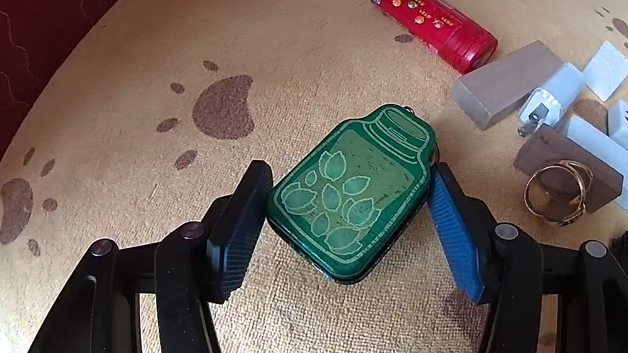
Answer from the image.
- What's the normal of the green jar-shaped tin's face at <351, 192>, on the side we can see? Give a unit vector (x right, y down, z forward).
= [-0.08, -0.37, -0.93]
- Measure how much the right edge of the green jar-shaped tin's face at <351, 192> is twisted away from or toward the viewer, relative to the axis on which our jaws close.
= 0 degrees
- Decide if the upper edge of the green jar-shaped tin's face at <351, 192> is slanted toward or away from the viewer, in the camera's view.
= Away
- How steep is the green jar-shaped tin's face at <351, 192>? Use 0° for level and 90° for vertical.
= 4 degrees
